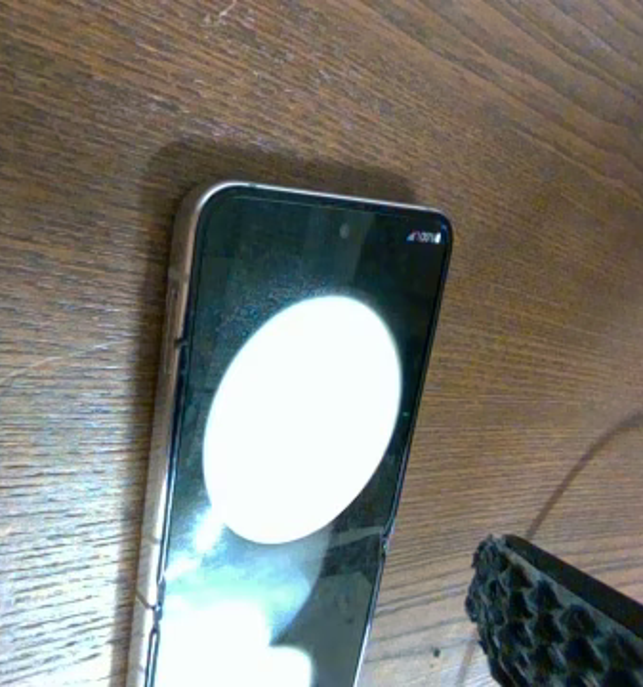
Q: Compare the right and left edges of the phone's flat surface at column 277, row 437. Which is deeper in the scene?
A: The right edge
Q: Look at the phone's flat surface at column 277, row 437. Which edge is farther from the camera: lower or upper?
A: The lower edge
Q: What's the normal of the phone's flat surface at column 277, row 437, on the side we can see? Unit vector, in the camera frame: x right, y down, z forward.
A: x=0.66, y=0.25, z=-0.70
